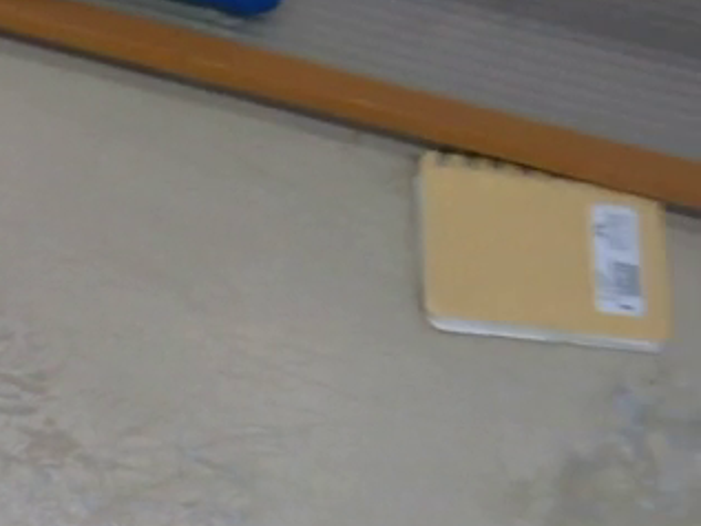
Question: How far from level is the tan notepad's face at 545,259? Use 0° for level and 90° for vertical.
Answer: 4°

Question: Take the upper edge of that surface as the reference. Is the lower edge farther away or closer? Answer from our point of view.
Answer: Closer

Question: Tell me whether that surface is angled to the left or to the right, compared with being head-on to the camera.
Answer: Right

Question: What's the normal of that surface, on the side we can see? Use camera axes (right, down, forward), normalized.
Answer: [0.35, -0.42, -0.84]

